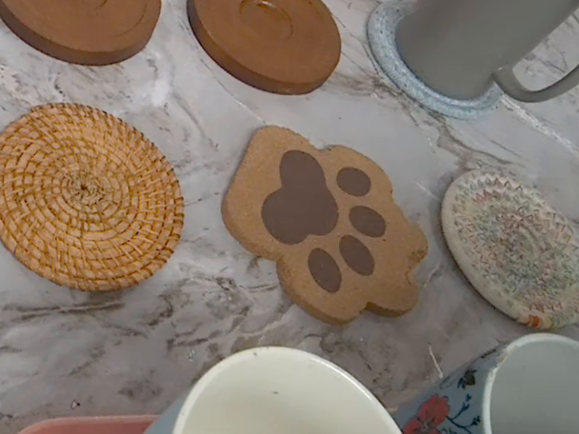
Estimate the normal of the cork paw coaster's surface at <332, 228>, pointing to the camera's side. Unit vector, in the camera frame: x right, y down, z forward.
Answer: x=0.49, y=-0.51, z=-0.71
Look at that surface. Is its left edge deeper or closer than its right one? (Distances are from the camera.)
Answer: Closer
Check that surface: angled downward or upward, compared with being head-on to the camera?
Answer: Up
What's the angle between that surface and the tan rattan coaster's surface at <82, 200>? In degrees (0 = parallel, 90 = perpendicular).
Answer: 0 degrees
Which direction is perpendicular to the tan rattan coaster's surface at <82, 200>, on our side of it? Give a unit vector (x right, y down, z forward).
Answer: x=0.49, y=-0.51, z=-0.70
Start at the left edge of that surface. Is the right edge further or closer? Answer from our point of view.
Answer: Further
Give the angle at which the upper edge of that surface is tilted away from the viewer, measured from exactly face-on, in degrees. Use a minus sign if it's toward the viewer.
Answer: 34
